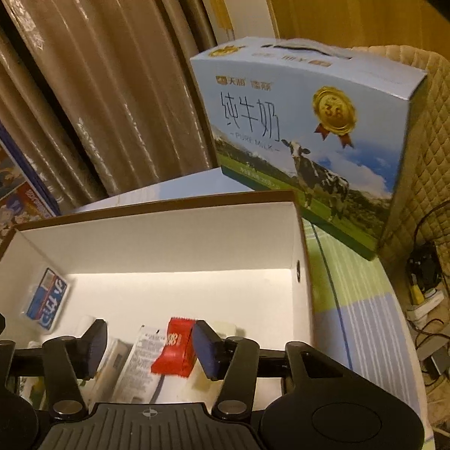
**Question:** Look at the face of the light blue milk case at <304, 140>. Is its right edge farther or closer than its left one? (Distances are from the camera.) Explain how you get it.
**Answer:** Normal (right, down, forward): [-0.72, 0.57, -0.40]
Result: Closer

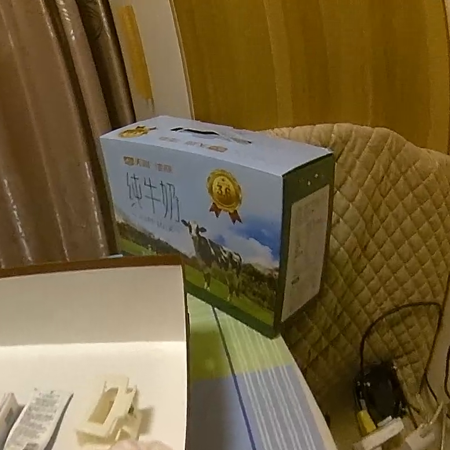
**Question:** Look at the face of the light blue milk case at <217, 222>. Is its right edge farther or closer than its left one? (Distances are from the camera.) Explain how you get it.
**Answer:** Normal (right, down, forward): [-0.61, 0.34, -0.71]
Result: Closer

